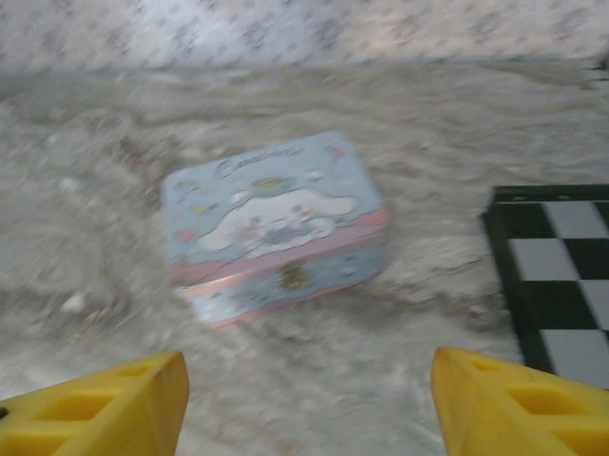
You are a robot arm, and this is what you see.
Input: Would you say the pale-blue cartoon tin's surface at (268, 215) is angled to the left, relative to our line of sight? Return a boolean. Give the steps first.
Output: Normal (right, down, forward): [-0.07, -0.60, -0.80]
Result: True
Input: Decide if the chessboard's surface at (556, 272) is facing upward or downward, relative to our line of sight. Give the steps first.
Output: Normal (right, down, forward): [-0.09, -0.61, -0.79]
Result: Upward.
